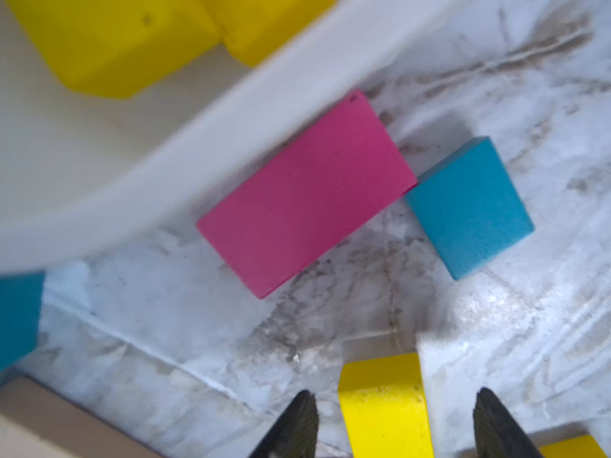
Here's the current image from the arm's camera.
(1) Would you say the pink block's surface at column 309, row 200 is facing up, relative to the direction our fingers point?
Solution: yes
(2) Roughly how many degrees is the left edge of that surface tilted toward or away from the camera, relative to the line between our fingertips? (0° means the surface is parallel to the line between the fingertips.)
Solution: toward by 3 degrees
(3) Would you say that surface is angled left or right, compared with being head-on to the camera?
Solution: left
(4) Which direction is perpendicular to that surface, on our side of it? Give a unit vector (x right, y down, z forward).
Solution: x=-0.22, y=0.27, z=-0.94
